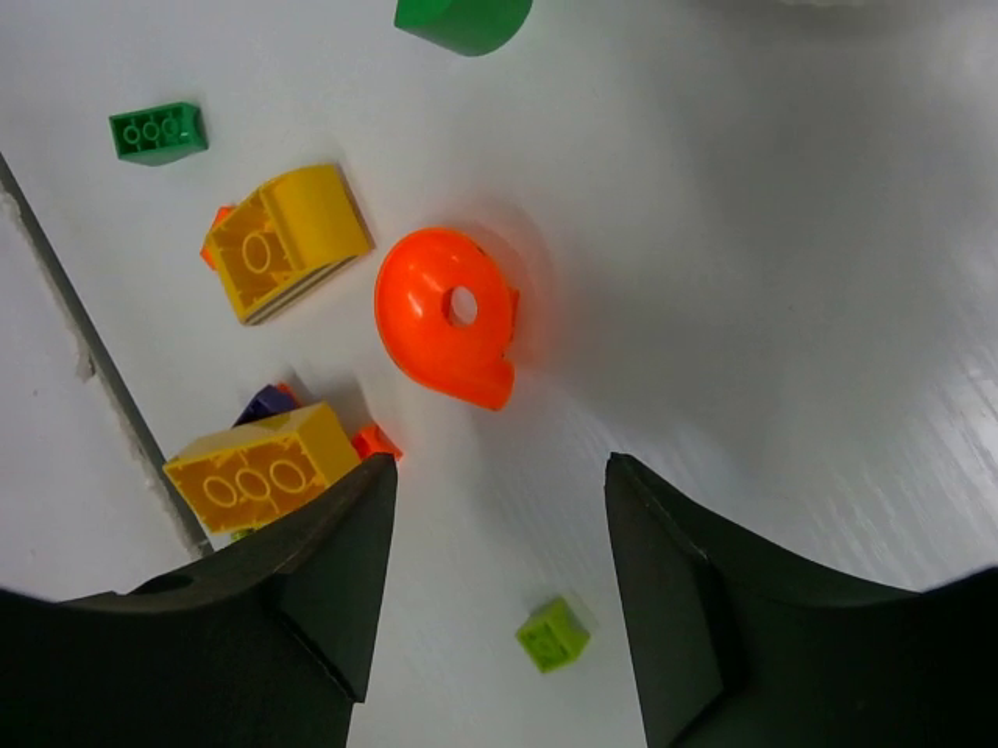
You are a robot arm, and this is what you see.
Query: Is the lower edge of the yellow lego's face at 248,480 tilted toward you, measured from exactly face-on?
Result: No.
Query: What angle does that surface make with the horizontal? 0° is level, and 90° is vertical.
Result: 18°.
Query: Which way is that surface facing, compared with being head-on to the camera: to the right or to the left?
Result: Left.
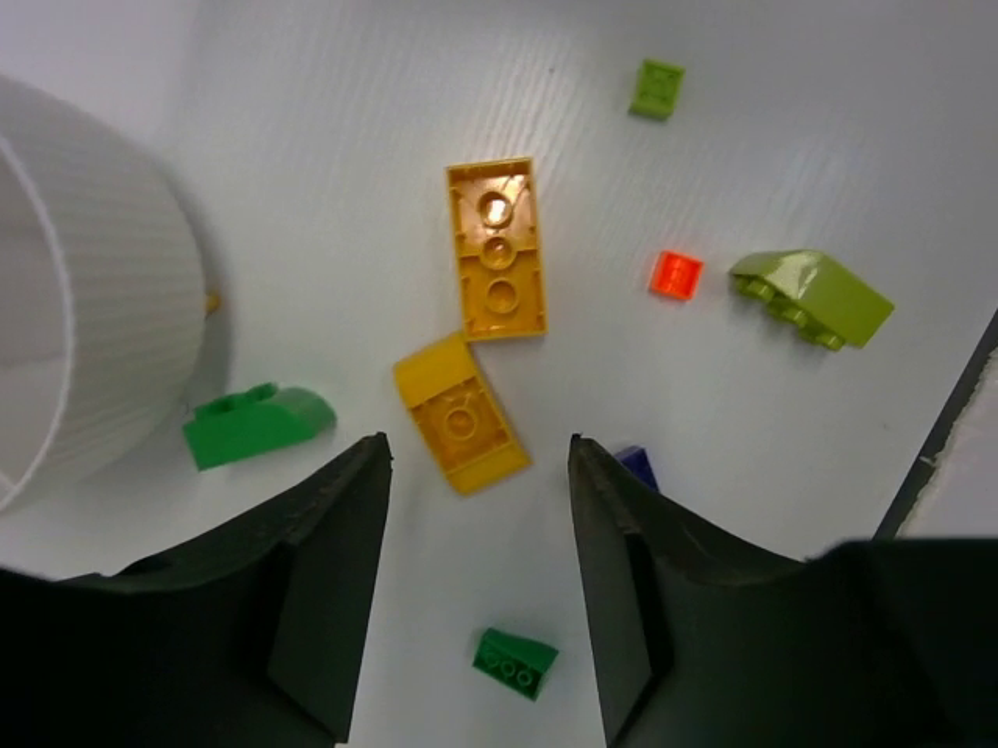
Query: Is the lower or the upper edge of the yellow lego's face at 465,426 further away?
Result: Lower.
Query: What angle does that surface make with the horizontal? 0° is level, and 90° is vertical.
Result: 1°.
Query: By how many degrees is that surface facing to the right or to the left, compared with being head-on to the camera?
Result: 7° left.
